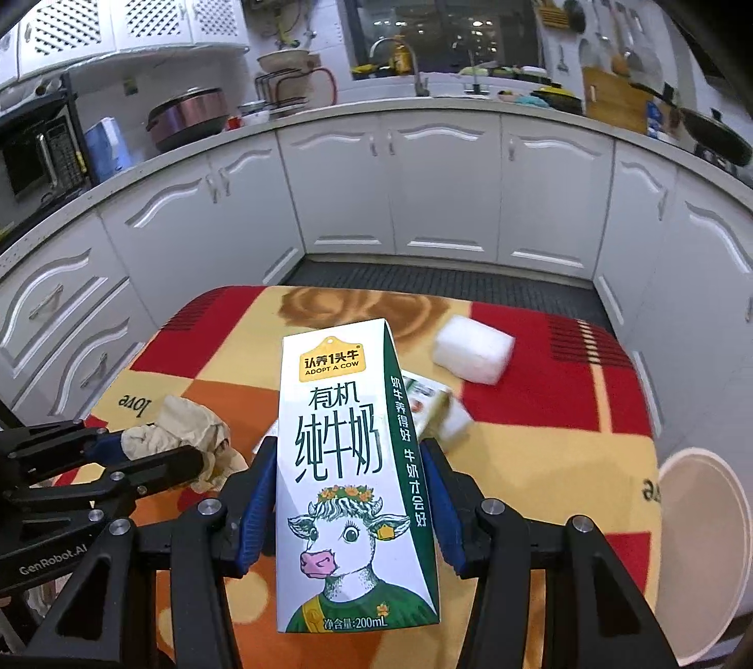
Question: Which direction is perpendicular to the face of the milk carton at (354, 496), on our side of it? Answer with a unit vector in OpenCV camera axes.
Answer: (-0.14, -0.67, -0.73)

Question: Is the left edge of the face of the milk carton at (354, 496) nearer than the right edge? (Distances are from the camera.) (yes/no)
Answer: No.

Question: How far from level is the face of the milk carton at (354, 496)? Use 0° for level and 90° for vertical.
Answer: 7°.

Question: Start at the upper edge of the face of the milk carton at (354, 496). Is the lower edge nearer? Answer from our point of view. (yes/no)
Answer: Yes.

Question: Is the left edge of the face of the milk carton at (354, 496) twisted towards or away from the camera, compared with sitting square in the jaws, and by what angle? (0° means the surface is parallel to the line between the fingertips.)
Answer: Away by 13°.

